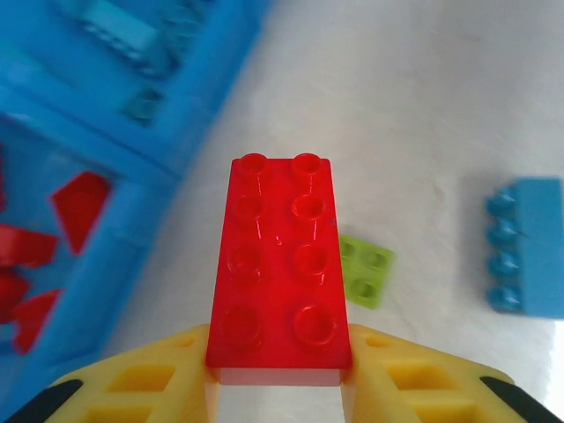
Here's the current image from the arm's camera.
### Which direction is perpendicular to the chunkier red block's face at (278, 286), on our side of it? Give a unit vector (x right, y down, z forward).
(-0.01, -0.59, -0.81)

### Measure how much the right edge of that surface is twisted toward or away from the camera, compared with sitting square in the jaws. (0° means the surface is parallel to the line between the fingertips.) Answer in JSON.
{"direction": "toward", "degrees": 1}

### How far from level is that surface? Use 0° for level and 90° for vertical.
24°

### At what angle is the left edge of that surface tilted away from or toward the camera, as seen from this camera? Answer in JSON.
{"direction": "away", "degrees": 1}

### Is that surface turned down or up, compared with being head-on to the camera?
up

